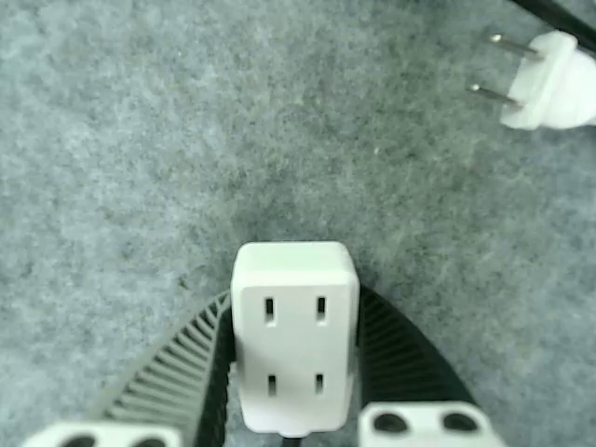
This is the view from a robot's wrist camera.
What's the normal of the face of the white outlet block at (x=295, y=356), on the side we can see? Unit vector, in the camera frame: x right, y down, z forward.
(0.04, 0.31, -0.95)

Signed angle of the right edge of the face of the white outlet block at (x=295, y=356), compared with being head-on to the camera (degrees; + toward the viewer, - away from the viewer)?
-3

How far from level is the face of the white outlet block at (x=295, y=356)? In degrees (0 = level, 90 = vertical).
9°.

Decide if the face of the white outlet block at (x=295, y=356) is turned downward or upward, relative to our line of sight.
Down.

